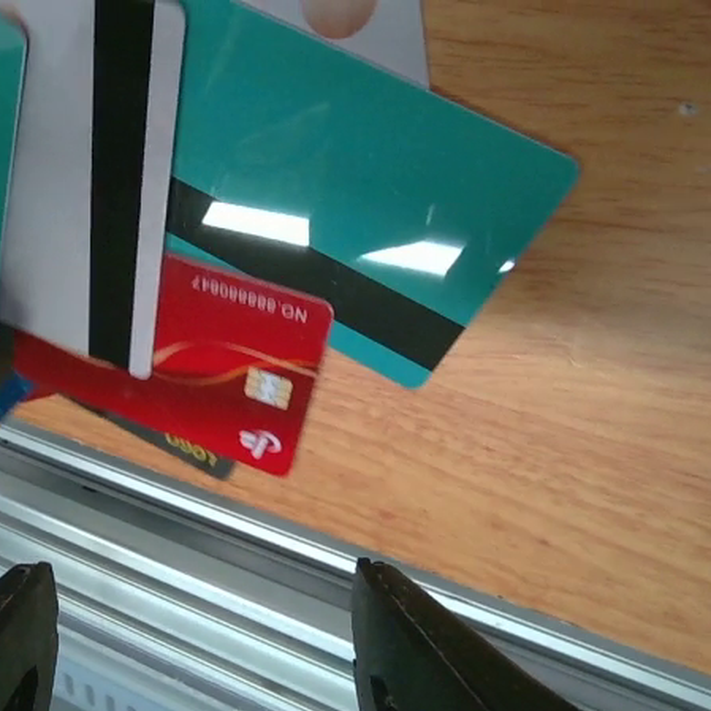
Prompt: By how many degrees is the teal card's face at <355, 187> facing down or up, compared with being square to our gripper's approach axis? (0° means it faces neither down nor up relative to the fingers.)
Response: 9° down

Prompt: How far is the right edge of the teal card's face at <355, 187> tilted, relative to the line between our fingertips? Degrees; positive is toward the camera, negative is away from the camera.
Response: 23

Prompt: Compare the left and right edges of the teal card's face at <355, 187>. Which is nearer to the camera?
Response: The right edge

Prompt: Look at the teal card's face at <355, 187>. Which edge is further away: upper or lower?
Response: The lower edge

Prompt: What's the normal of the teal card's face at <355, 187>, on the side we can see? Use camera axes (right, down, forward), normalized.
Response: (-0.20, 0.50, -0.84)

